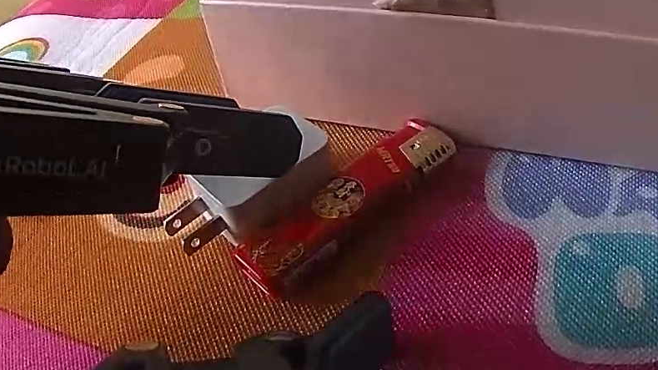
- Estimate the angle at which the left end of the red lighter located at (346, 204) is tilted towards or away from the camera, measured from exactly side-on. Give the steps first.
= Ends: left (254, 285); right (441, 125)
Axis, right to left (right, down, forward): x=-0.72, y=0.58, z=-0.37
Result: 23 degrees towards.
